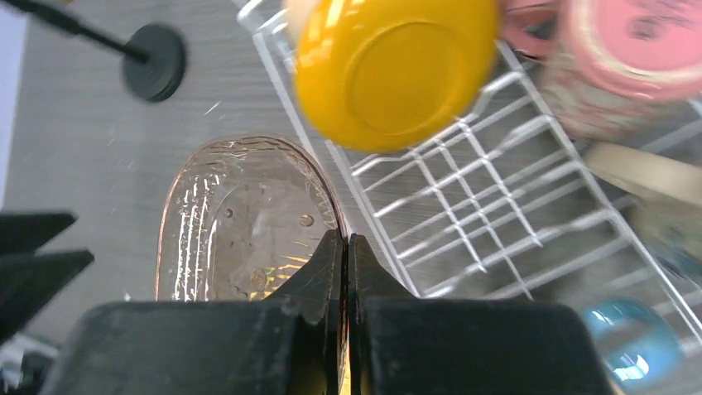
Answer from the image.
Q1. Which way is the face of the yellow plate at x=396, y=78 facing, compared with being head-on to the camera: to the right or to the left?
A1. right

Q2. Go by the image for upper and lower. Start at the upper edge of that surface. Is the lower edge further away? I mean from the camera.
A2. yes

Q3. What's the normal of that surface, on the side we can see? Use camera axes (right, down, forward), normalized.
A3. [0.20, 0.72, -0.66]

